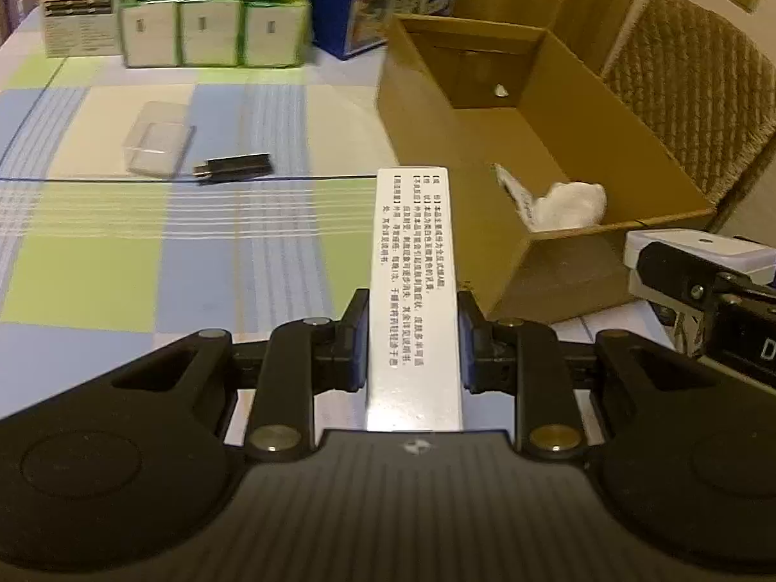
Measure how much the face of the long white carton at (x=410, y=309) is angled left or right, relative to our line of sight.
2 degrees left
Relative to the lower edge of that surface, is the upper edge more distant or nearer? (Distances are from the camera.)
More distant
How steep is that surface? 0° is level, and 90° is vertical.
16 degrees
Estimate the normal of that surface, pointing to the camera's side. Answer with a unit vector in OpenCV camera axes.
(-0.08, -0.48, -0.87)
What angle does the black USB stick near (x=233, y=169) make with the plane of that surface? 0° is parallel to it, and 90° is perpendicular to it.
16 degrees
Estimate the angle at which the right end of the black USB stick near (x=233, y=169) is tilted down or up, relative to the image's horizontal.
8 degrees up
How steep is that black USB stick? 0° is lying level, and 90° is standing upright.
0 degrees
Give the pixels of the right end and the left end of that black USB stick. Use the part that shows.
(x=273, y=164) and (x=193, y=175)
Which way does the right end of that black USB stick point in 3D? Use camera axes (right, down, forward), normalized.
(0.90, -0.23, 0.37)
